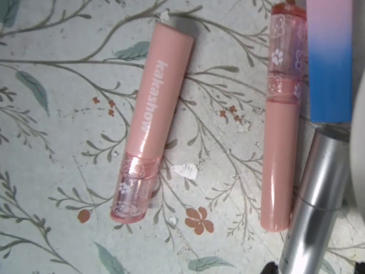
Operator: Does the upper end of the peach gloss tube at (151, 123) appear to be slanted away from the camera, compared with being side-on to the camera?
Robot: No.
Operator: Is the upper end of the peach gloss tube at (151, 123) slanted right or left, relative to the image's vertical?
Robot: Right.
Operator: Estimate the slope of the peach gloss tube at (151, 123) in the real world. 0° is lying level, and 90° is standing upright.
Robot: 0°.
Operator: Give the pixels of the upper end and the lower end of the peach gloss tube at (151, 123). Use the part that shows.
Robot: (175, 29) and (125, 223)
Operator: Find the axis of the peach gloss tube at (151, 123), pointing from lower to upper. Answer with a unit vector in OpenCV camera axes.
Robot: x=0.25, y=-0.89, z=-0.38
